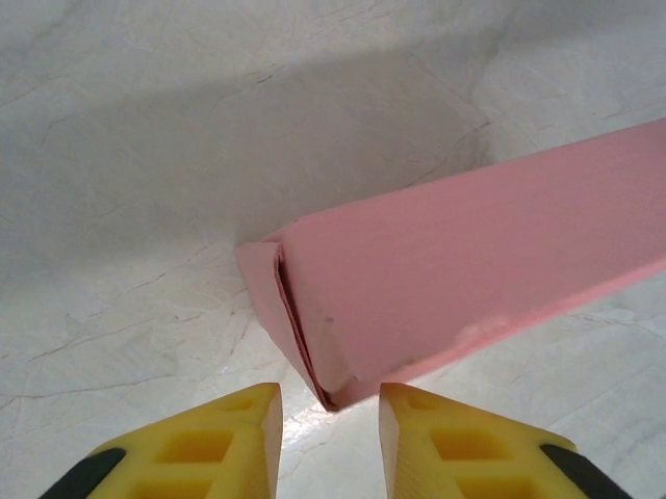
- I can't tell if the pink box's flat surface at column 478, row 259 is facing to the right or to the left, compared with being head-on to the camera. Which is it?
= Right.
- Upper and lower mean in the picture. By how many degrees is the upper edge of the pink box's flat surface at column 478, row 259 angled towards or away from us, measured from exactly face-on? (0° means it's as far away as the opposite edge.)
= 37° away.
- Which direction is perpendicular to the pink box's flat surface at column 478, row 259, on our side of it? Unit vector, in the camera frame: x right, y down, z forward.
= (0.14, -0.56, -0.81)
